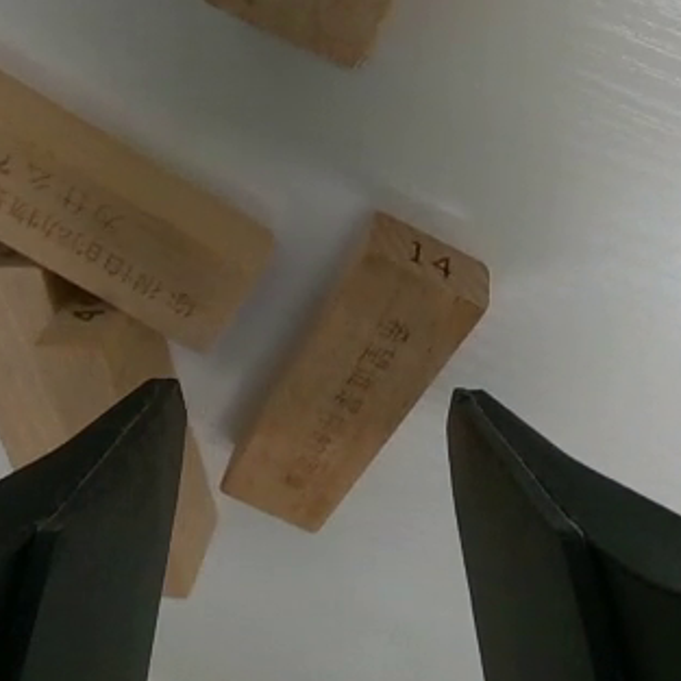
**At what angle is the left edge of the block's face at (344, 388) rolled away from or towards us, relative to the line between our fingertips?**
Away by 10°.

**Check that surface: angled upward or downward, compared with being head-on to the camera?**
Down.

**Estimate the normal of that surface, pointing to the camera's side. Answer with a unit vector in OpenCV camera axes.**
(-0.16, 0.59, -0.79)

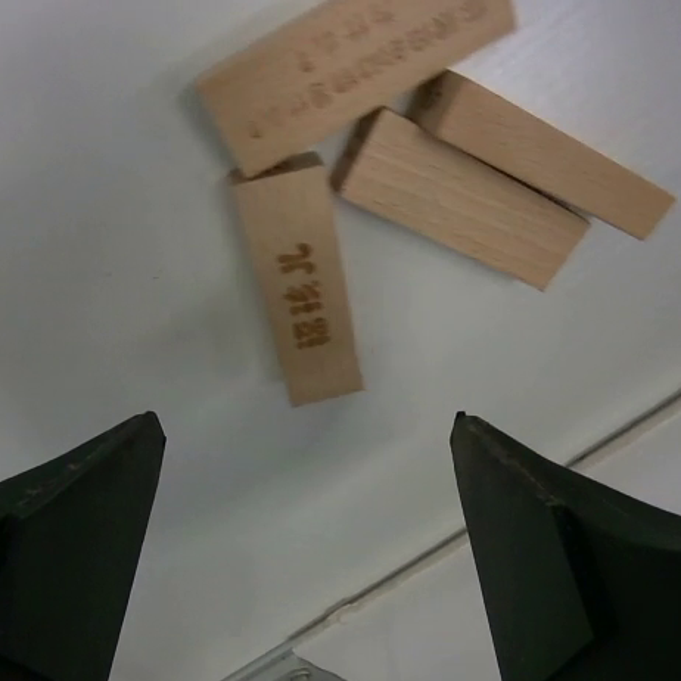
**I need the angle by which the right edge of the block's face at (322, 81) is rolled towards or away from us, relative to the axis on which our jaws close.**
Away by 9°.

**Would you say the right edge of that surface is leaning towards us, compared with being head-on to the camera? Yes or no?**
No.

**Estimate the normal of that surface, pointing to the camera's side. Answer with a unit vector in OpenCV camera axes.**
(0.18, 0.49, -0.85)

